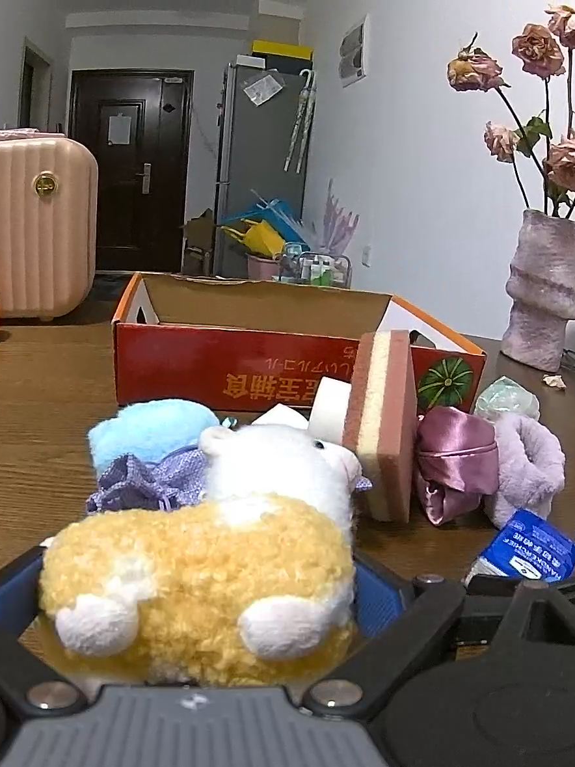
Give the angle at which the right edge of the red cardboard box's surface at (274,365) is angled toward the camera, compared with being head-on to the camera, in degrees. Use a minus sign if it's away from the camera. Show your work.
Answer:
Normal (right, down, forward): [0.19, 0.43, -0.88]
Result: -11
